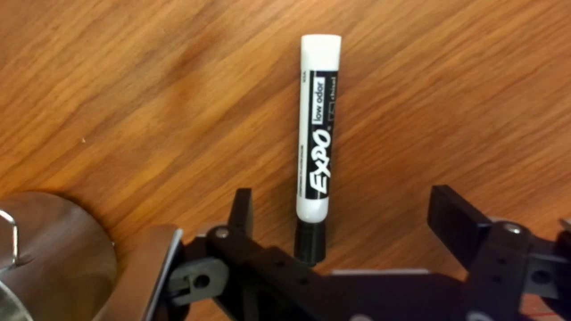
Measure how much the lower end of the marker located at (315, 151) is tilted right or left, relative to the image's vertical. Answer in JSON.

{"direction": "left", "degrees": 4}

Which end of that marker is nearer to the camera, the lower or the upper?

upper

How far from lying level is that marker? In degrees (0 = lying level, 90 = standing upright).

2°

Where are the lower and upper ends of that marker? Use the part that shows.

(308, 265) and (322, 34)

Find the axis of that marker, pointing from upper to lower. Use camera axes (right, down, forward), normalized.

[-0.03, 0.94, 0.33]

